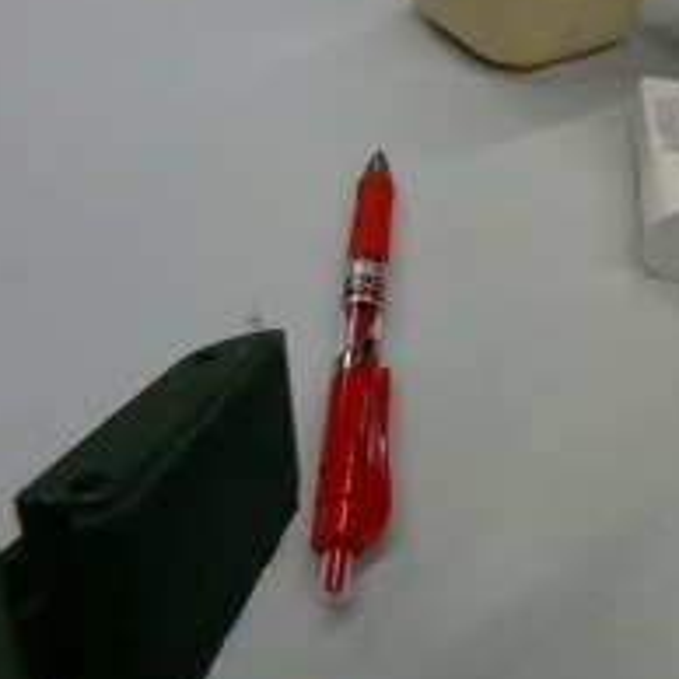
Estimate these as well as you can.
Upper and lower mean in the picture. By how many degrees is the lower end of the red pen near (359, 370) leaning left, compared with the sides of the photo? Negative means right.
4
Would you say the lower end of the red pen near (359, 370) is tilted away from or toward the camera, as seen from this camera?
Toward
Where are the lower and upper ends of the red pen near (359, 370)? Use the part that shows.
(344, 600) and (375, 151)
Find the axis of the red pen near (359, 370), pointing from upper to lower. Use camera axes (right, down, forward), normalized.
x=-0.07, y=0.75, z=-0.65
